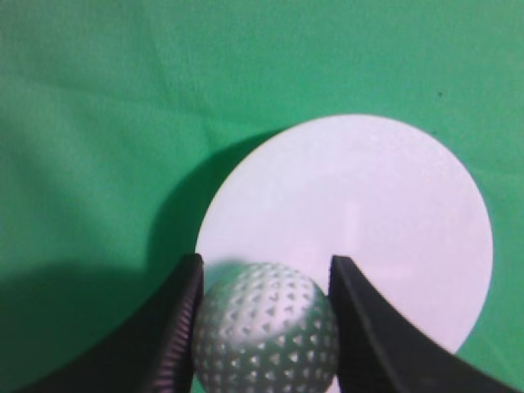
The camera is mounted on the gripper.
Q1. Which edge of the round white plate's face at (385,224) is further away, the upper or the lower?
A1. the lower edge

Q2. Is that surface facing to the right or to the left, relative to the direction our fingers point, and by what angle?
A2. 0°

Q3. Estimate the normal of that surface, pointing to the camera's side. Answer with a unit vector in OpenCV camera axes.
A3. [-0.01, 0.17, -0.99]

